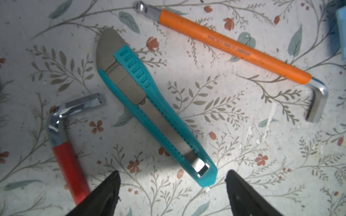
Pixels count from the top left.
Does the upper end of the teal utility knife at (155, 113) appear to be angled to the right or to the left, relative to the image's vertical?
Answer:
To the left
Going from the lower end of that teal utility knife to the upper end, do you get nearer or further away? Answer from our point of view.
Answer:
Nearer
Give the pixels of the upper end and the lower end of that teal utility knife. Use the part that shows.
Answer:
(95, 36) and (211, 185)
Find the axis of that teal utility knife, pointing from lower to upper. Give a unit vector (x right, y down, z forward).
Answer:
(-0.61, -0.77, -0.17)
